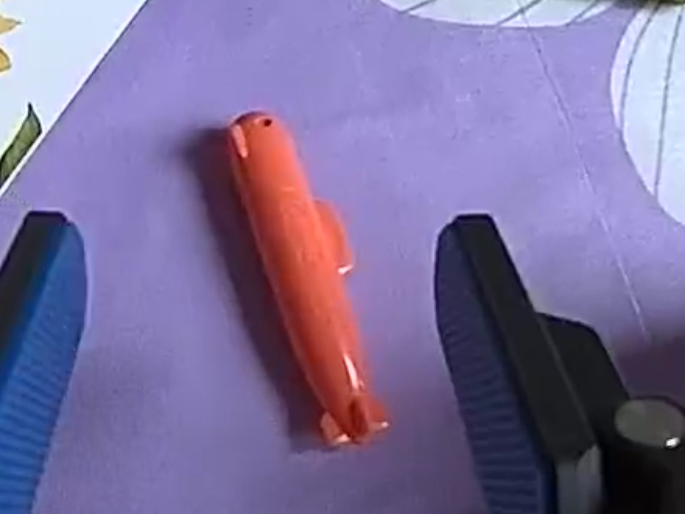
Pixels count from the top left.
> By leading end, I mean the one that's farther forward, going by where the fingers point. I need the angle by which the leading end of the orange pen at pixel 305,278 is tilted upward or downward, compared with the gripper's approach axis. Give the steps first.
Ends: upper 250,113; lower 362,442
Axis, lower to upper (right, down, forward): (-0.32, -0.93, 0.17)
Fingers: (-0.07, -0.51, 0.86)
Result: 47 degrees up
